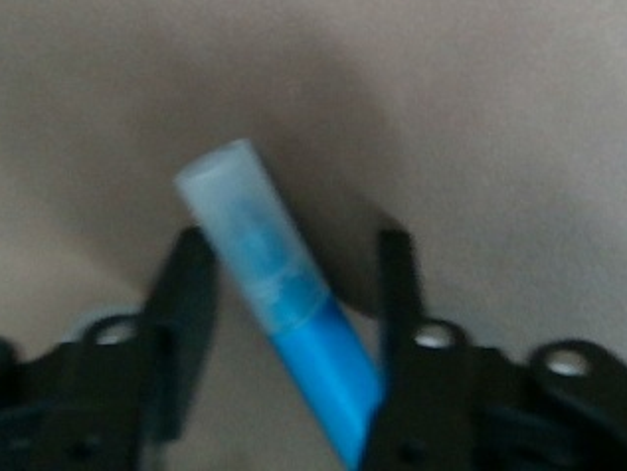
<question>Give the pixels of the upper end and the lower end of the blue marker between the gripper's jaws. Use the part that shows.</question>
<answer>(206,155) and (377,449)</answer>
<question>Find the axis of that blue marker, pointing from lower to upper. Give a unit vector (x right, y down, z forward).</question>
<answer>[-0.50, -0.83, -0.25]</answer>
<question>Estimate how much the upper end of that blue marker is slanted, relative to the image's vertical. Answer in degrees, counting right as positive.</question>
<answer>-30</answer>
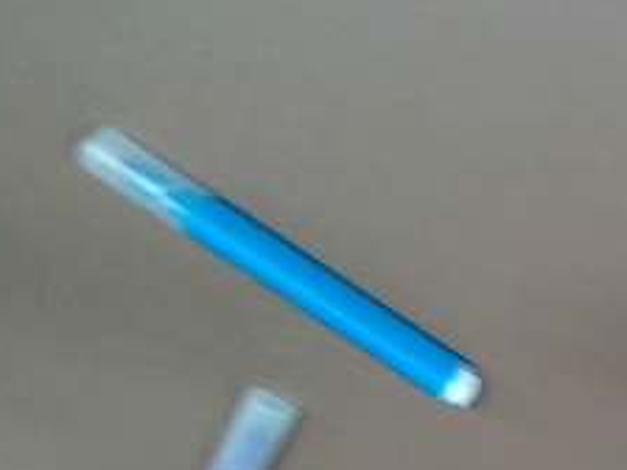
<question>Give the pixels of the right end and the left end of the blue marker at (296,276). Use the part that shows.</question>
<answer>(478,395) and (83,137)</answer>
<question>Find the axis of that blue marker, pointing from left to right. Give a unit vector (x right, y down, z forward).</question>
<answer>[0.81, 0.54, -0.25]</answer>
